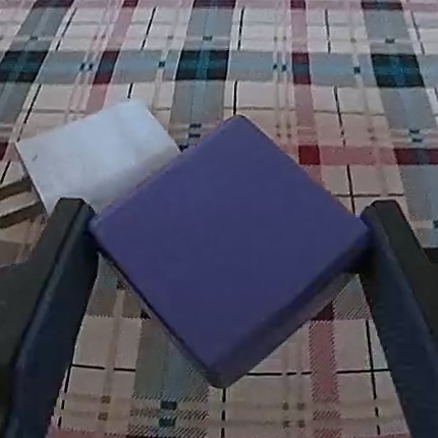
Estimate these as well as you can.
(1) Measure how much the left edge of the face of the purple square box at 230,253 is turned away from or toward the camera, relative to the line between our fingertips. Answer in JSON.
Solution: {"direction": "away", "degrees": 3}
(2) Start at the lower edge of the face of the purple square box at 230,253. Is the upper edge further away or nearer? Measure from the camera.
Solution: further away
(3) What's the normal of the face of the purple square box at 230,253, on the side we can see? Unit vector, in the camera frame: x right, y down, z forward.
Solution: (-0.06, -0.43, -0.90)
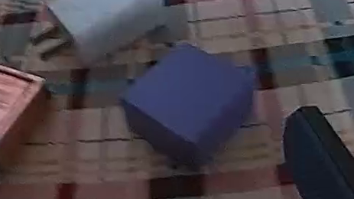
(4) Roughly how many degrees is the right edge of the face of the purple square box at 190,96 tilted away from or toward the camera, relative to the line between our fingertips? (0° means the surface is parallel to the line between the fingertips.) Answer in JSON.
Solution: {"direction": "toward", "degrees": 10}
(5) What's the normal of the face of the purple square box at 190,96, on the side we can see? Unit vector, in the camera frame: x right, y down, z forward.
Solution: (-0.09, -0.62, -0.78)
